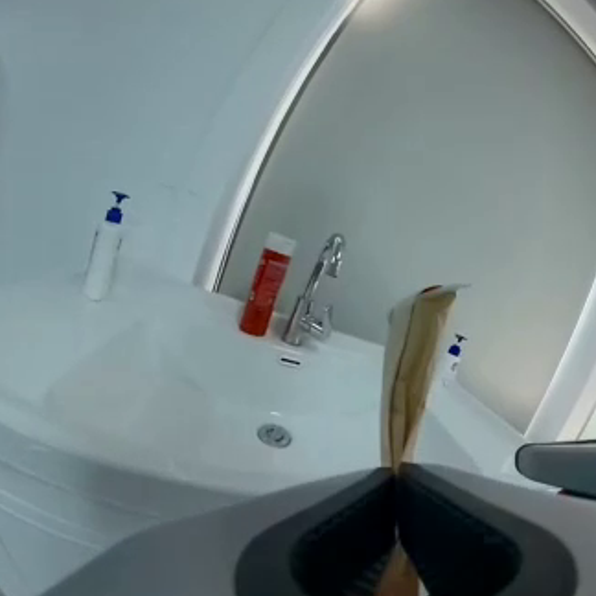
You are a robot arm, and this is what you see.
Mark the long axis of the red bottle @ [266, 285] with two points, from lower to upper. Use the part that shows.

[250, 334] and [284, 236]

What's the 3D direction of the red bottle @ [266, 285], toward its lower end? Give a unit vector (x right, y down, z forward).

[-0.33, 0.92, 0.18]

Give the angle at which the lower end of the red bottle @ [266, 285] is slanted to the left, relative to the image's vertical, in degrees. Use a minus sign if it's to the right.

19

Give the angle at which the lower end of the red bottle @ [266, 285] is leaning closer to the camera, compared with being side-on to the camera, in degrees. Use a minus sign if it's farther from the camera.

-11

